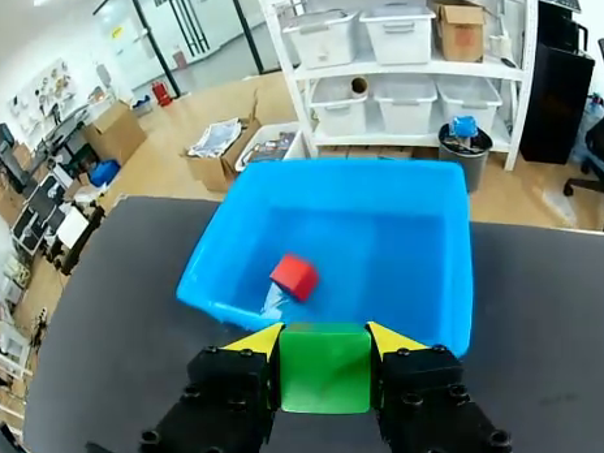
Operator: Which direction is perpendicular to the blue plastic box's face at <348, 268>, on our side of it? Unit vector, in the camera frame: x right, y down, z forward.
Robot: x=-0.30, y=-0.59, z=-0.75
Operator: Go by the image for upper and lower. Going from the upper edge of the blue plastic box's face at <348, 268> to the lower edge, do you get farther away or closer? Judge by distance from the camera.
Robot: closer
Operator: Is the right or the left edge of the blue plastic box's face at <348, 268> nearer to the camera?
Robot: right
